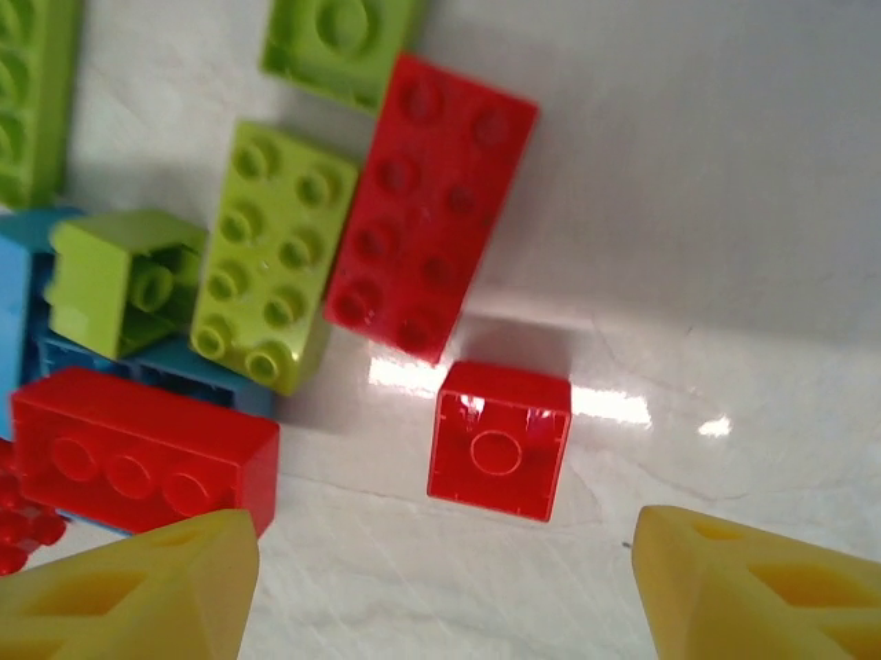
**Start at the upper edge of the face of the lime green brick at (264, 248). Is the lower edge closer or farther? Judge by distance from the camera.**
Farther

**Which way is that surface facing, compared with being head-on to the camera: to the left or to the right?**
Left

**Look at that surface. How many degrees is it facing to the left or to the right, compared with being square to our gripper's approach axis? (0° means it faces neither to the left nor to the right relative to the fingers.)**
Left by 13 deg

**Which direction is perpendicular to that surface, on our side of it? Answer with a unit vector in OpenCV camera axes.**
(-0.21, 0.31, -0.93)

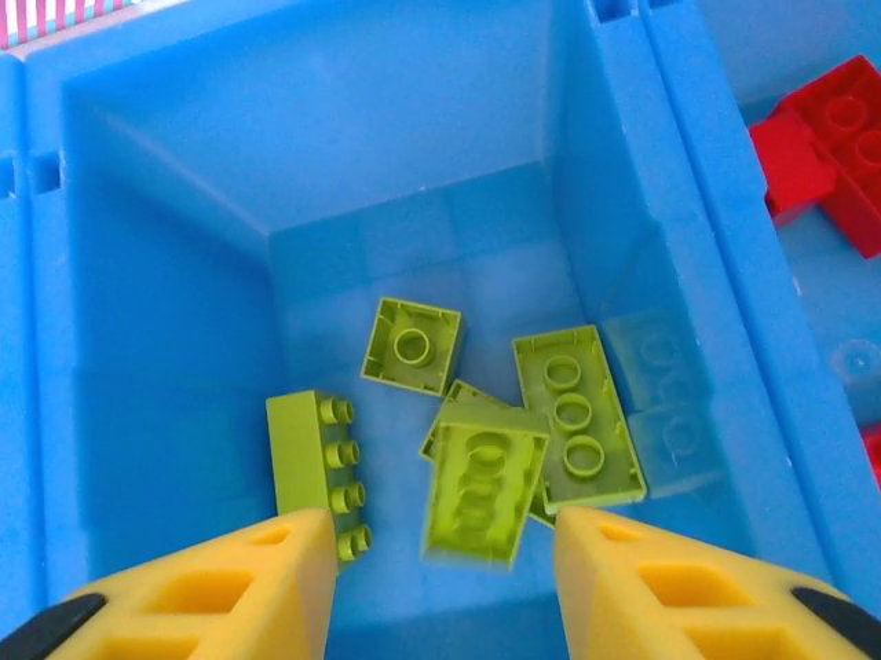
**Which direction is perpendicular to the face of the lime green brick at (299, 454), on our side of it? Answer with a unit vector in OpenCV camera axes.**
(-0.11, -0.19, -0.97)

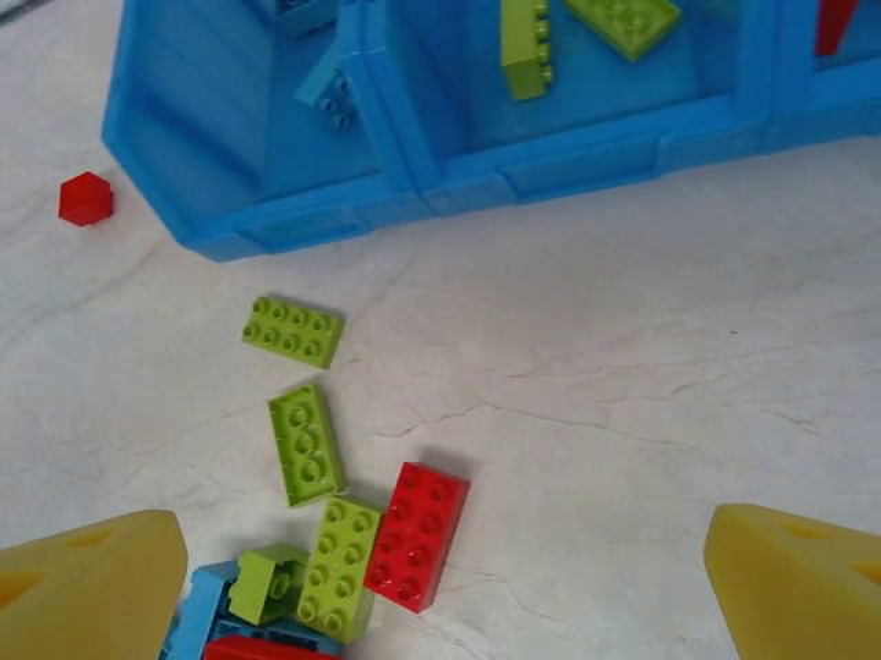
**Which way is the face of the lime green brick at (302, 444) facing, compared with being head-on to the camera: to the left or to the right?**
Left

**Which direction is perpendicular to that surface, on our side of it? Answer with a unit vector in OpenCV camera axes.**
(-0.31, -0.24, -0.92)

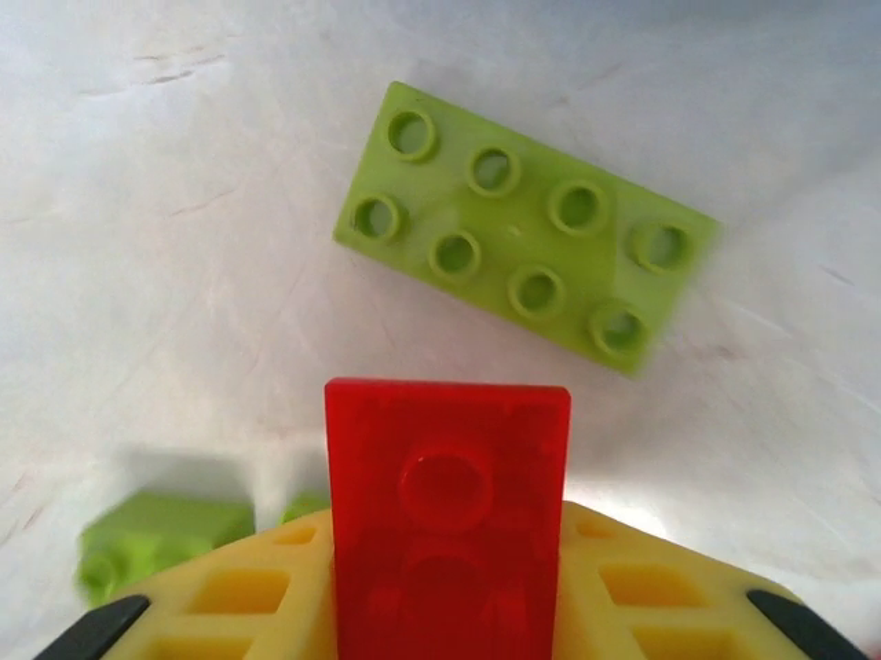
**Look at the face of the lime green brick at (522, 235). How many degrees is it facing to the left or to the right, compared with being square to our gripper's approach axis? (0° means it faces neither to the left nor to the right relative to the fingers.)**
Left by 9 deg

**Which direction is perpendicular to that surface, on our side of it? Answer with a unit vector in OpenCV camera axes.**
(-0.15, 0.18, -0.97)

